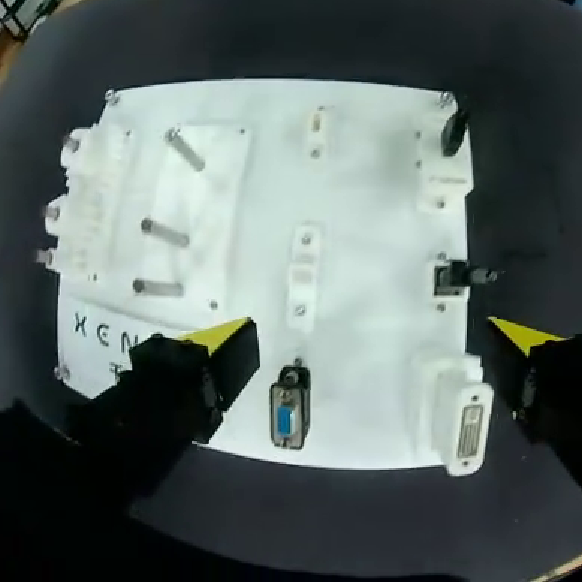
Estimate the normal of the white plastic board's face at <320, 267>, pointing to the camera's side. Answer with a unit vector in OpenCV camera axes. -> x=-0.19, y=-0.04, z=-0.98
